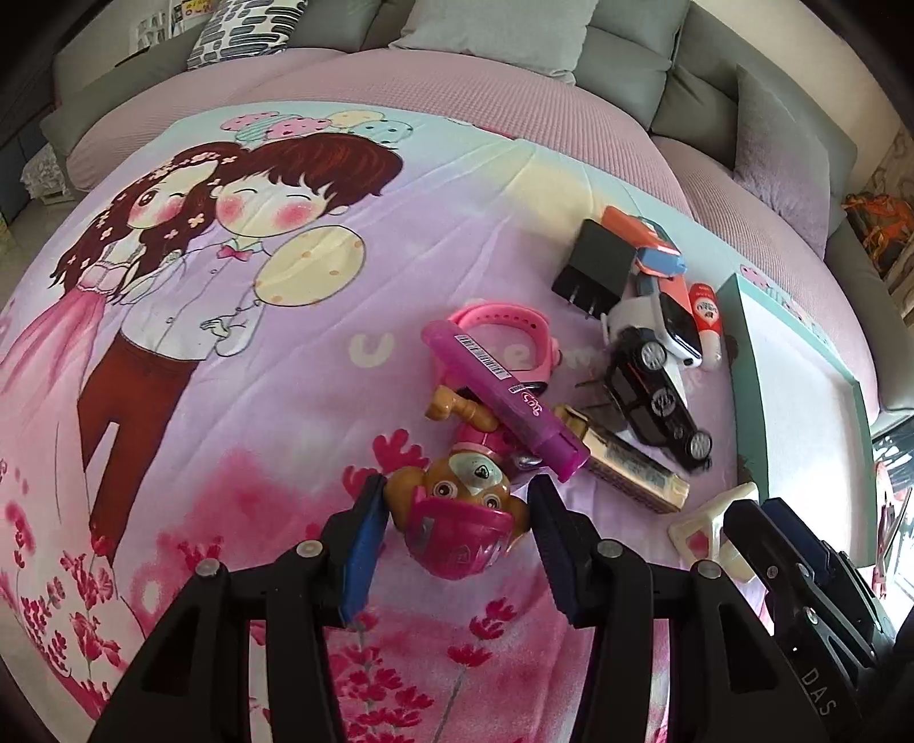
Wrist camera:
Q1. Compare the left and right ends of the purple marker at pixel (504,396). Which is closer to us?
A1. The right end

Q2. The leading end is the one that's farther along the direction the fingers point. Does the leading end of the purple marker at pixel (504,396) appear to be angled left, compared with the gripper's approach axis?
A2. Yes

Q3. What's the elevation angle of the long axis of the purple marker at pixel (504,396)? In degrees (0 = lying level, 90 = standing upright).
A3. 9°

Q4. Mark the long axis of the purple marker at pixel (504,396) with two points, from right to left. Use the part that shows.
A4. (579,469) and (427,323)

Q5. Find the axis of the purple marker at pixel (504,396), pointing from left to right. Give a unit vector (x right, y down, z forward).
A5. (0.65, 0.64, -0.40)

